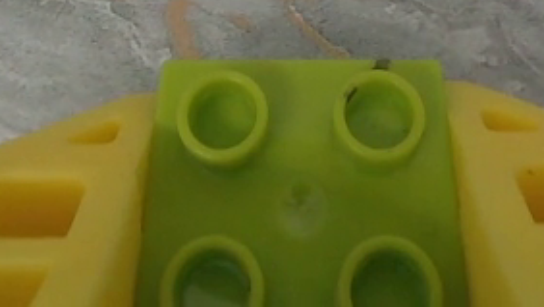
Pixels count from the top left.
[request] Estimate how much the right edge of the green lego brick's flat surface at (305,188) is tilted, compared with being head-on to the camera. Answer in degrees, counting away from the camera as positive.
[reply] -1
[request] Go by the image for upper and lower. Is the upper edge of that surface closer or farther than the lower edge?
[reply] Farther.
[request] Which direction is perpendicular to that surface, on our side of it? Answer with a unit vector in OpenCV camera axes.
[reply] x=-0.05, y=-0.24, z=-0.97
